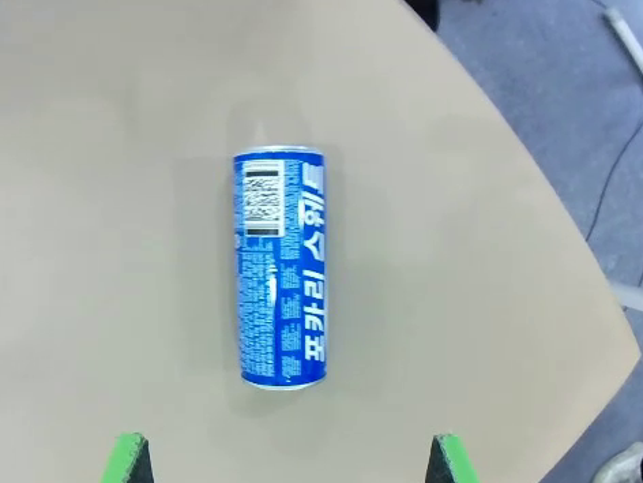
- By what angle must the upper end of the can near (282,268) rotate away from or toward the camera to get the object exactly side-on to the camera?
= Turn it 5° away from the camera
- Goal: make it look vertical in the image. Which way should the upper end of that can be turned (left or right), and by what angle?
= Turn it 1° right
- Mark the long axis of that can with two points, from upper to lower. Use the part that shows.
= (280,147) and (285,389)
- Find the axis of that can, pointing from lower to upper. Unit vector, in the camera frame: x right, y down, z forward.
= (-0.01, -1.00, -0.03)
